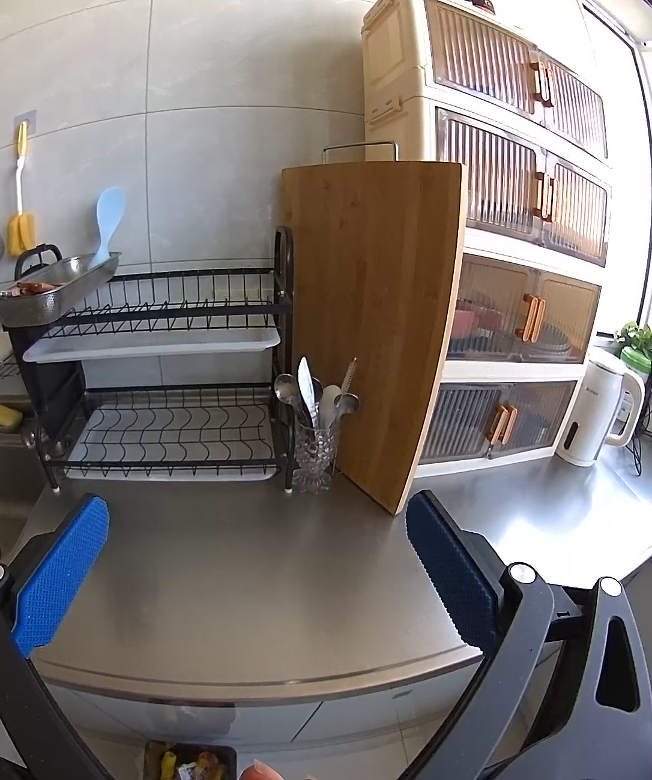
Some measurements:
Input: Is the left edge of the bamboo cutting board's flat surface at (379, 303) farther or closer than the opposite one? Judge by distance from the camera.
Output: farther
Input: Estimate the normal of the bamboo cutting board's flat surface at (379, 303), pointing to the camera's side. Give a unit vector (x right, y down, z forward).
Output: x=-0.76, y=0.23, z=-0.60
